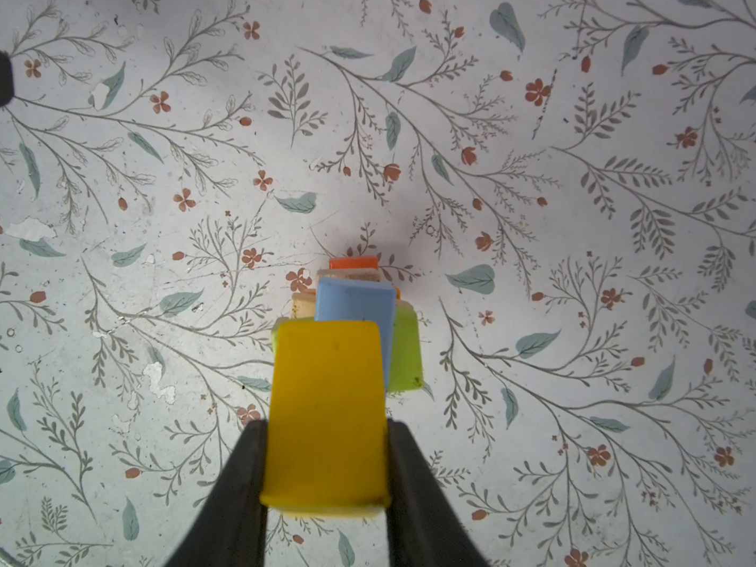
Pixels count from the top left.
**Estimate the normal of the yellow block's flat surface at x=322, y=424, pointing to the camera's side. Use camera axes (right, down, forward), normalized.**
[0.09, -0.56, -0.82]

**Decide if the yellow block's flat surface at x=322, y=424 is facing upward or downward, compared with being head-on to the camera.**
Upward

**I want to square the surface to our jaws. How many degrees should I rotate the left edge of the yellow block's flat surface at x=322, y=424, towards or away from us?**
Turn it 2 degrees towards us

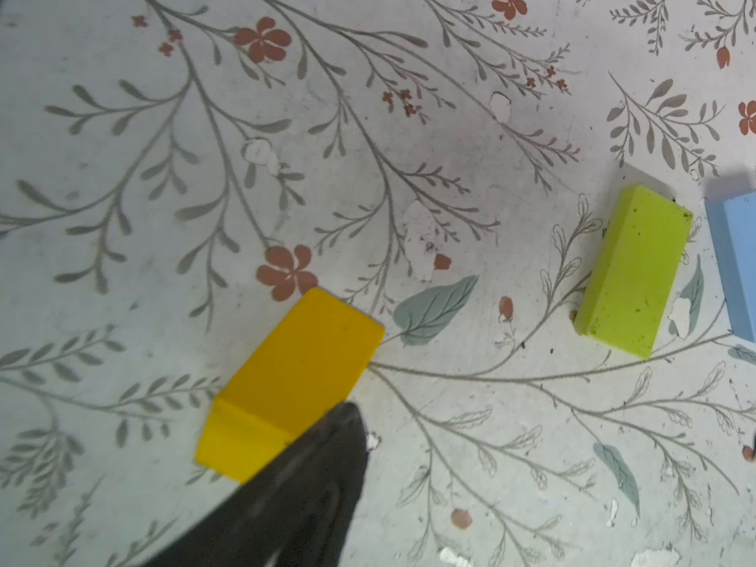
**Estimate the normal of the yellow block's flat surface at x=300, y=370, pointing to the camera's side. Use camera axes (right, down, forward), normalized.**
[0.27, -0.54, -0.80]

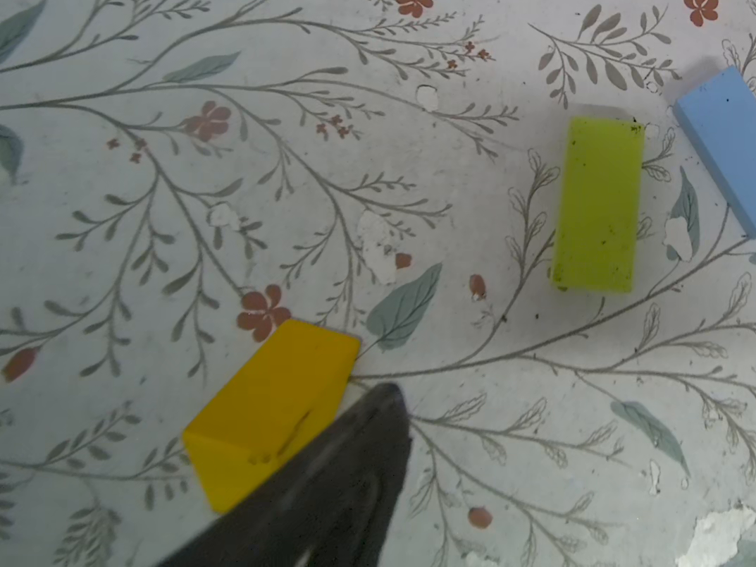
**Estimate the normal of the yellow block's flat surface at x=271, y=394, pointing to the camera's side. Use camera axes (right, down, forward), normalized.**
[-0.12, -0.70, -0.71]

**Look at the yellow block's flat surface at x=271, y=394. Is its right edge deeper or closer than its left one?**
Closer

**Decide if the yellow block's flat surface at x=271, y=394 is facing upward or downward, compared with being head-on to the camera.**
Upward

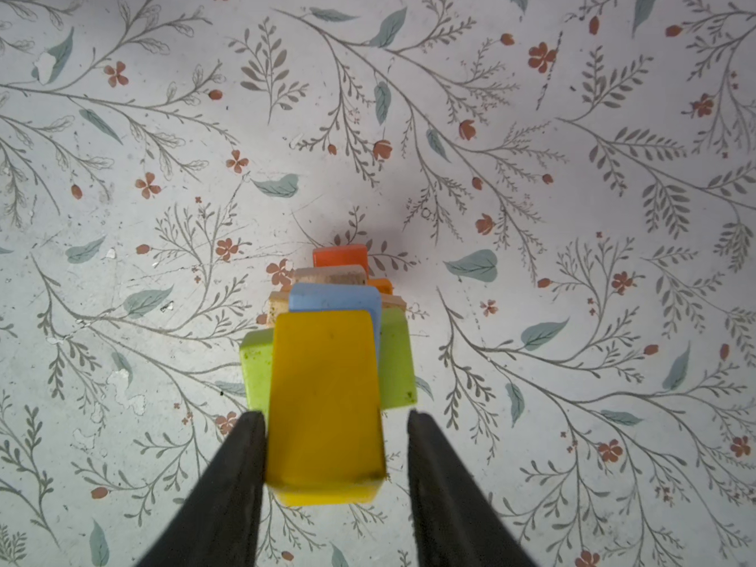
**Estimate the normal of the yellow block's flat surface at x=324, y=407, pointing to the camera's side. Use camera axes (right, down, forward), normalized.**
[0.14, -0.40, -0.90]

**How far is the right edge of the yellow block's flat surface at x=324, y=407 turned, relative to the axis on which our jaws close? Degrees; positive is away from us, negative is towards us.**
2

